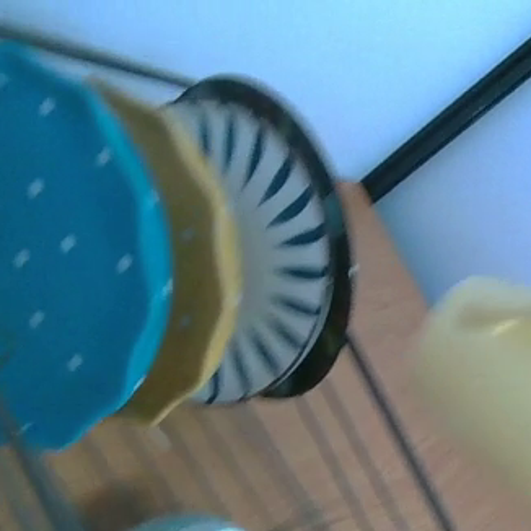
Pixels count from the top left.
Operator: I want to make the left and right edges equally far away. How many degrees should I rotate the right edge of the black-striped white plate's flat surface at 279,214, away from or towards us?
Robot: Turn it away from us by 39 deg
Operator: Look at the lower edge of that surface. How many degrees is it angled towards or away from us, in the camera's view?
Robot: 0 deg
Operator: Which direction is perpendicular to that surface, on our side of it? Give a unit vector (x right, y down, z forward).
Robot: (-0.64, 0.06, -0.77)
